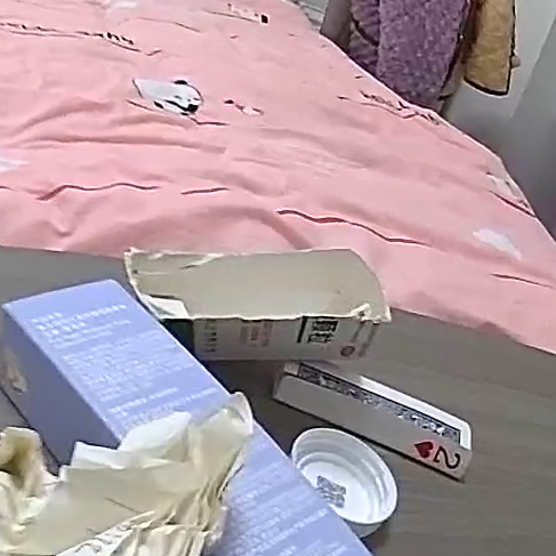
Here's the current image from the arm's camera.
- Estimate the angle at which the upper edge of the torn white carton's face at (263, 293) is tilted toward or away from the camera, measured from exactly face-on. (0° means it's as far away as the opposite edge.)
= 25 degrees away
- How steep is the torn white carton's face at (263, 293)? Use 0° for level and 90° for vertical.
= 38 degrees
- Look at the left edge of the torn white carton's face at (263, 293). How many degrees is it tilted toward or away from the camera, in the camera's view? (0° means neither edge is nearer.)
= 2 degrees toward
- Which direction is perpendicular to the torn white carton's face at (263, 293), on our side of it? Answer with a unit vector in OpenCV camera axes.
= [0.05, -0.44, -0.90]
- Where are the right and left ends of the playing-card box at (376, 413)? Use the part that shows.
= (473, 457) and (278, 373)
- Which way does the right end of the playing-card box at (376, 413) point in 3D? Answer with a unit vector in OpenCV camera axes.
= [0.93, 0.33, 0.16]
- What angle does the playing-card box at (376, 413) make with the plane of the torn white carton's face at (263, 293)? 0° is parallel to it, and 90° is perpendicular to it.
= 14 degrees
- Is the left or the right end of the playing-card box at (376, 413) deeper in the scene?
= Right
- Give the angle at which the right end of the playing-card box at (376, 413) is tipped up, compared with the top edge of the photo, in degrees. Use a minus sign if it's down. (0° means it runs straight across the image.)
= -23
